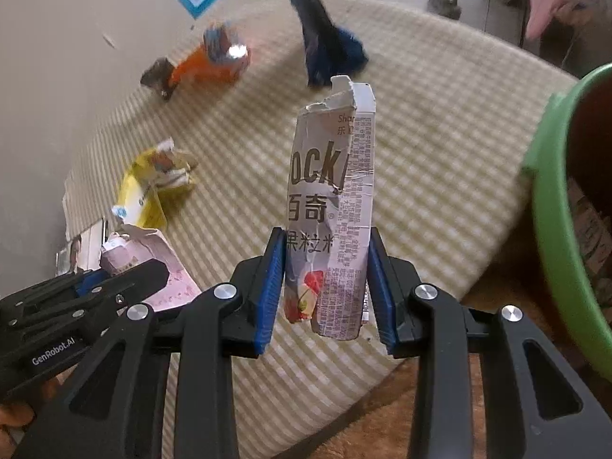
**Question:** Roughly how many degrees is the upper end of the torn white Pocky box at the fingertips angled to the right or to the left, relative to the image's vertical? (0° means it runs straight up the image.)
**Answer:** 5° right

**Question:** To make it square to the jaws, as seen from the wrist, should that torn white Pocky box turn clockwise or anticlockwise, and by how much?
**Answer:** Turn it 5° anticlockwise

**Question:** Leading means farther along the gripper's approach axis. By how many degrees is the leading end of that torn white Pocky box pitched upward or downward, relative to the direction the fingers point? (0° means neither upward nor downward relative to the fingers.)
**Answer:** 66° up

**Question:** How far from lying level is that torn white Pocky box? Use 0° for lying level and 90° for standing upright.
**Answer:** 16°

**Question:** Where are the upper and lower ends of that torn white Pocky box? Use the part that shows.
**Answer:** x=342, y=75 and x=319, y=339

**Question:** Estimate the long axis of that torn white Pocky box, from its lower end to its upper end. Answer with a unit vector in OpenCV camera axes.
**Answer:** x=0.09, y=-0.99, z=-0.05

